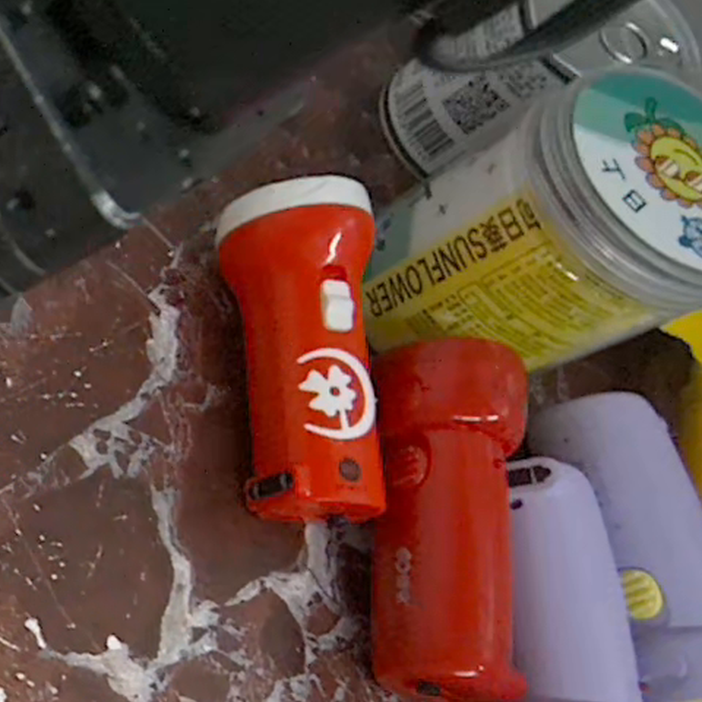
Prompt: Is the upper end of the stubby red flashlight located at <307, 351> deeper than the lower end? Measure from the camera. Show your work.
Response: Ends: upper <297, 179>; lower <317, 521>
Axis, lower to upper (right, down, forward): [-0.09, -0.94, 0.32]
Result: yes

